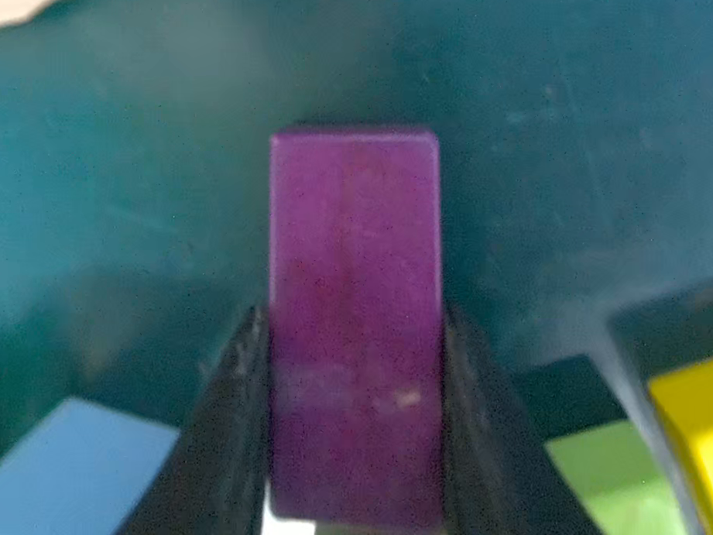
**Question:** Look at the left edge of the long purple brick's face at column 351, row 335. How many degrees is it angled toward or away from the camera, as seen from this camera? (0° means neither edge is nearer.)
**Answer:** Away from the camera by 4 degrees.

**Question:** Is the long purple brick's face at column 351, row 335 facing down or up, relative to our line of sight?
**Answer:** Down.

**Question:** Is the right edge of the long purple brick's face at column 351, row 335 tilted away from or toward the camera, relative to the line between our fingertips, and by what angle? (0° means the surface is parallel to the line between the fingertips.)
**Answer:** Toward the camera by 5 degrees.

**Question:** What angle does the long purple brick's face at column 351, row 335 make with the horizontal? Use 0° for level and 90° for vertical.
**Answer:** 4 degrees.

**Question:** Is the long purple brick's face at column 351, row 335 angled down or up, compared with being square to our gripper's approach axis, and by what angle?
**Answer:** Up by 32 degrees.

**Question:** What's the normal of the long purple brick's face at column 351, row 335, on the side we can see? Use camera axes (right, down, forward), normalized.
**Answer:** [-0.06, 0.27, -0.96]

